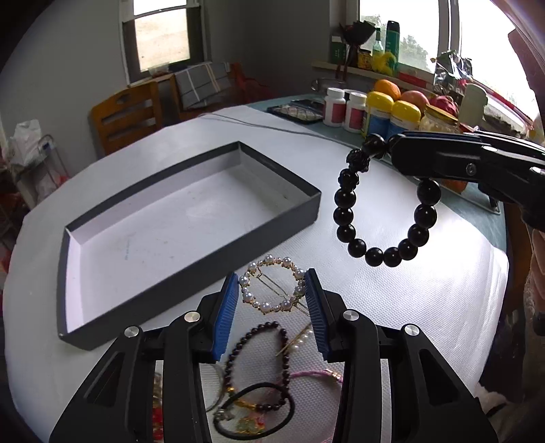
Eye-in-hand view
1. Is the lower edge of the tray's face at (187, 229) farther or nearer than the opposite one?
Nearer.
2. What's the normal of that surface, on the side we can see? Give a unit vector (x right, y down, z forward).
x=-0.02, y=-0.70, z=-0.72
